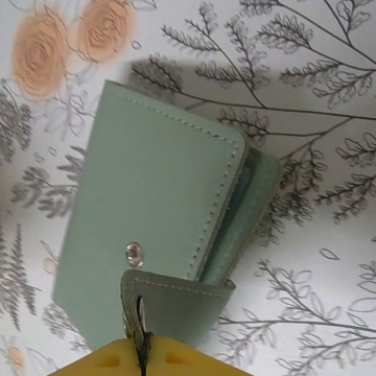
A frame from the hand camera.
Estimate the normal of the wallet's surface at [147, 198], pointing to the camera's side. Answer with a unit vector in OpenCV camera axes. [-0.62, 0.00, -0.79]
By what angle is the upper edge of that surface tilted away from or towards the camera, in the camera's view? Towards by 2°
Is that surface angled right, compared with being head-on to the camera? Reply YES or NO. NO
